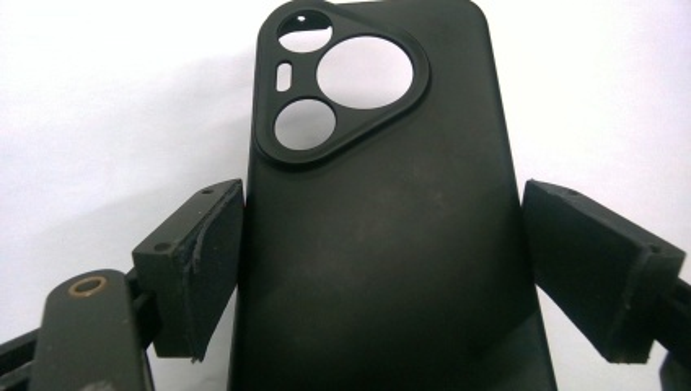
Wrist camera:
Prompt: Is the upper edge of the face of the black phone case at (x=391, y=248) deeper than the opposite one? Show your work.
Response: Normal (right, down, forward): x=-0.03, y=-0.34, z=-0.94
Result: Yes.

